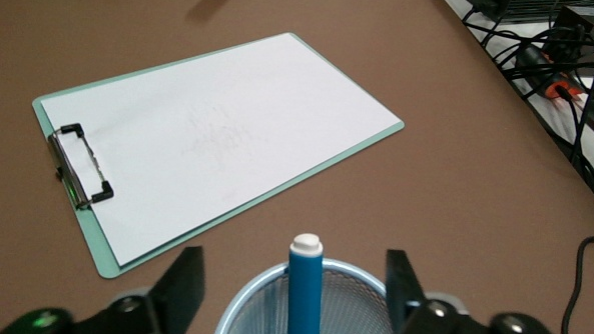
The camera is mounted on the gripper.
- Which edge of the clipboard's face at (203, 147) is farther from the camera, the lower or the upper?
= The upper edge
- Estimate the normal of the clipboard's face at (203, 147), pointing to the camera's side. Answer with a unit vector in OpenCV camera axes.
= (0.09, -0.66, -0.74)
